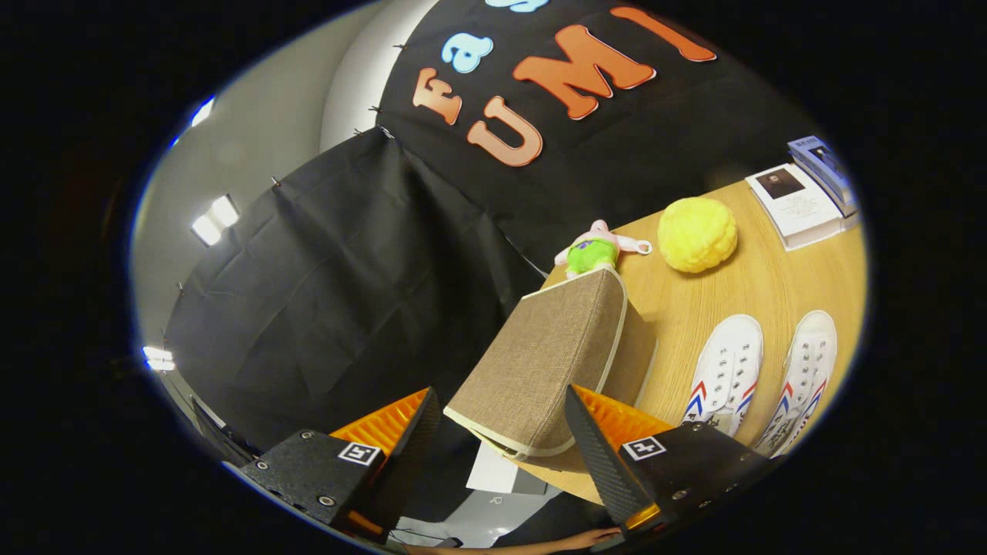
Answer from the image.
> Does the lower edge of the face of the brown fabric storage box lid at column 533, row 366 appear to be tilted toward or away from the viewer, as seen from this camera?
Toward
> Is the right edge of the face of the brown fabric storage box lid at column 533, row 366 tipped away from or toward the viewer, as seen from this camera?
Toward
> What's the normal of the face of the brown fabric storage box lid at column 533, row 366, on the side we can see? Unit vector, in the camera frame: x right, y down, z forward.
x=-0.72, y=-0.66, z=-0.22
